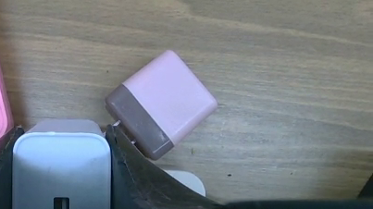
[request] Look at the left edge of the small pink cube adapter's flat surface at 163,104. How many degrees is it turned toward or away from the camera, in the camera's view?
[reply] Toward by 12 degrees.
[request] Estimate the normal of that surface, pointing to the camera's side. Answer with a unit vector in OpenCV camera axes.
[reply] (0.26, -0.12, -0.96)
